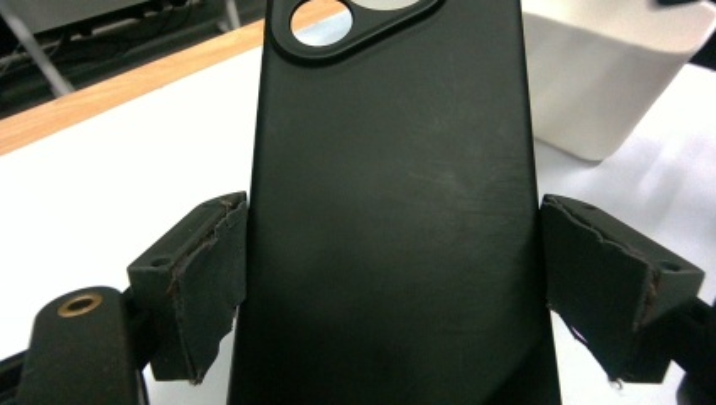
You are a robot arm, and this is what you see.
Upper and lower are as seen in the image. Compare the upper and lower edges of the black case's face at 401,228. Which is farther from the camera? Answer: upper
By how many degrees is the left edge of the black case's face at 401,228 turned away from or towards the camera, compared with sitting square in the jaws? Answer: away by 3 degrees
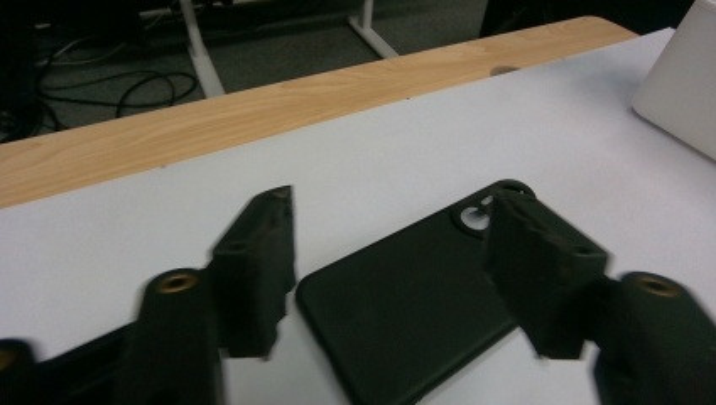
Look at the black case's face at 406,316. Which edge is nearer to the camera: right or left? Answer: left
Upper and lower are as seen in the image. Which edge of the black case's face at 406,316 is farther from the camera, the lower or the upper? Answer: upper
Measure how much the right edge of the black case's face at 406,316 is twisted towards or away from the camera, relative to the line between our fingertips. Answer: away by 4 degrees
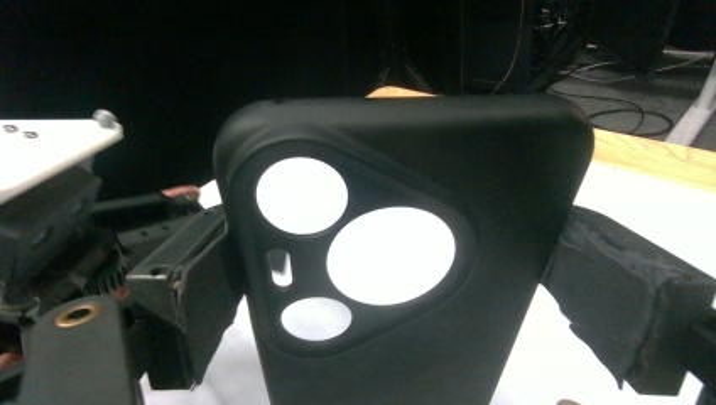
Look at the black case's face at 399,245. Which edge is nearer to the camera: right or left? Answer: left
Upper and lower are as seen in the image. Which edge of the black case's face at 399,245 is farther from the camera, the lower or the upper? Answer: lower
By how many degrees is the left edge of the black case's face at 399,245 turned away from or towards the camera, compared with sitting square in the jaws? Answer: towards by 4 degrees
